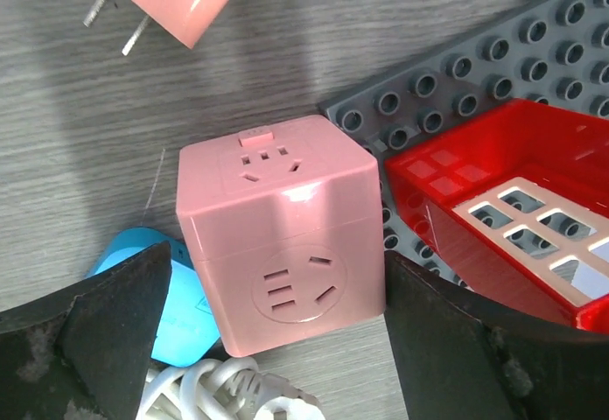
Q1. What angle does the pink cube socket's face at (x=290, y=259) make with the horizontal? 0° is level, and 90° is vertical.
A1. 1 degree.

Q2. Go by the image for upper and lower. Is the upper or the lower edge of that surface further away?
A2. Lower.

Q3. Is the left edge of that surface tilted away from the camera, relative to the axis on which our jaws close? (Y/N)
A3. N

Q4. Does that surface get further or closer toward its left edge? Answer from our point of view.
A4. Closer.

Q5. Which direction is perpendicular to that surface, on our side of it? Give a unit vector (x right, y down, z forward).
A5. (0.27, 0.43, -0.86)

